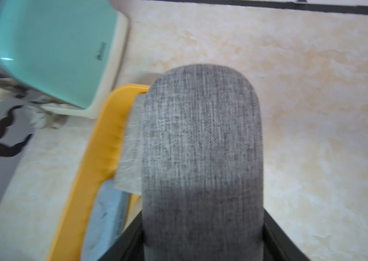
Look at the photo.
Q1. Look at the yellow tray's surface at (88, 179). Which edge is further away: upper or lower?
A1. Lower

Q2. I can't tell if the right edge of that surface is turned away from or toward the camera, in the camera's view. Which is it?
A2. Away

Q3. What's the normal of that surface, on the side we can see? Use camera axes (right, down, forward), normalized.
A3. (0.84, 0.16, -0.52)

